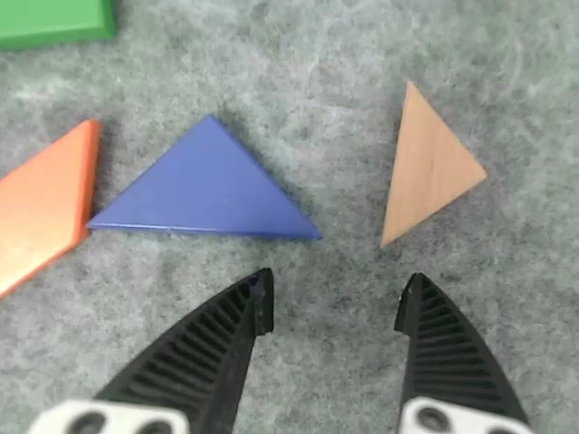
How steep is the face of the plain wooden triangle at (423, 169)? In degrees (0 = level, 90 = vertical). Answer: 10 degrees
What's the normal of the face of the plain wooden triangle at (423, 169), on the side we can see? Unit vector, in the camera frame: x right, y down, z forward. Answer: (-0.14, -0.03, -0.99)
